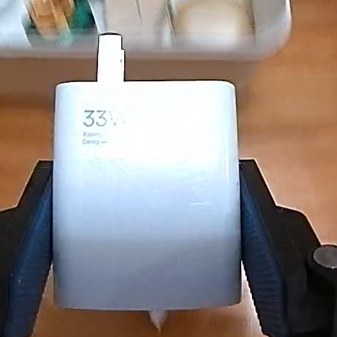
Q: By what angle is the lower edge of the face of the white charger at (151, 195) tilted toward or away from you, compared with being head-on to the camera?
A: 3° toward.
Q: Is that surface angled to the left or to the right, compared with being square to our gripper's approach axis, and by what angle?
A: 4° left.
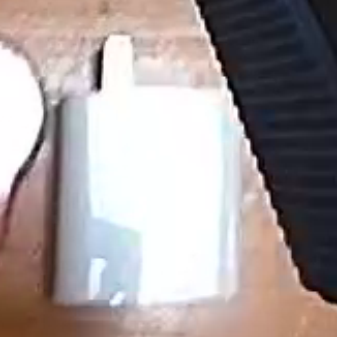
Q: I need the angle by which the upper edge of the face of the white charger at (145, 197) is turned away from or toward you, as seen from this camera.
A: 1° away.
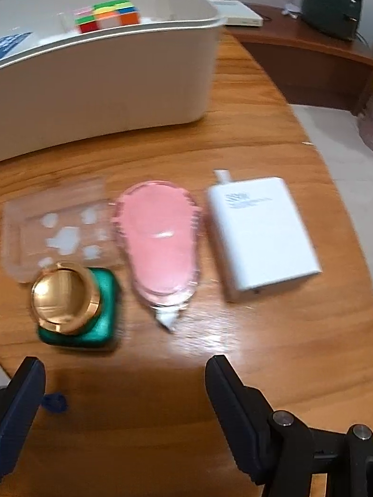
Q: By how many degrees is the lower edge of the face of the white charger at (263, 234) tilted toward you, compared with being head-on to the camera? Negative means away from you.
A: 27
